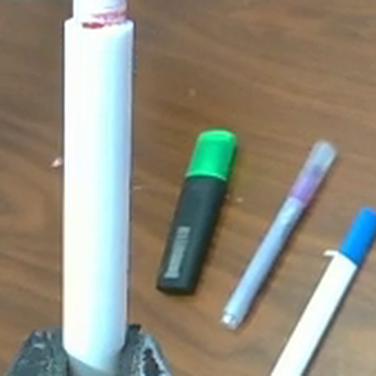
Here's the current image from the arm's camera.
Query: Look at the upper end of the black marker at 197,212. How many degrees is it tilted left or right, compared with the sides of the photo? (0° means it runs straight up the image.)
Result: Right by 16 degrees
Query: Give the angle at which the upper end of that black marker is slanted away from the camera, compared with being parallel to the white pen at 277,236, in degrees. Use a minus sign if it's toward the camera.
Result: 7
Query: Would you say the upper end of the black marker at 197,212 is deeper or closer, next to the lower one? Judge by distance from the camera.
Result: Deeper
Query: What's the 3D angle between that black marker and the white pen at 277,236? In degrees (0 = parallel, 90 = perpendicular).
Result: 16 degrees
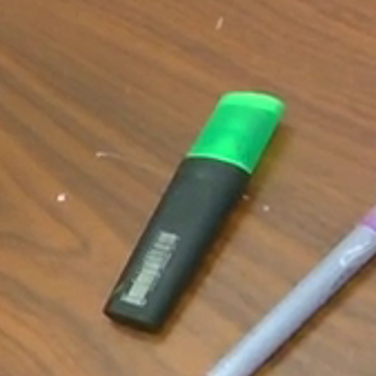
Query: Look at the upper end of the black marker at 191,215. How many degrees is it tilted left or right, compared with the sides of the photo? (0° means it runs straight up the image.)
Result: Right by 29 degrees
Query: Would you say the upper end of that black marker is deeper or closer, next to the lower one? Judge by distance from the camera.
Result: Deeper
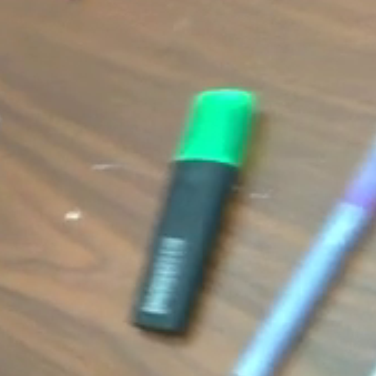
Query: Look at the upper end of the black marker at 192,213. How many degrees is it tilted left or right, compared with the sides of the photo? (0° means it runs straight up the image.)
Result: Right by 18 degrees
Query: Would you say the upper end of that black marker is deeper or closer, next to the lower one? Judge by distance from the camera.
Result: Deeper
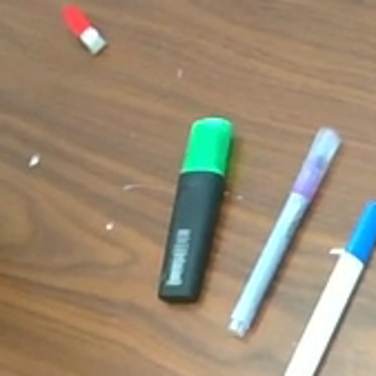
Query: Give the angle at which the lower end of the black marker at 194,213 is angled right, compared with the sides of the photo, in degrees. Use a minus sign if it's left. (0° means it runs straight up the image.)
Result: -10
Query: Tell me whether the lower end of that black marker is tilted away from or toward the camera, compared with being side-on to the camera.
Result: Toward
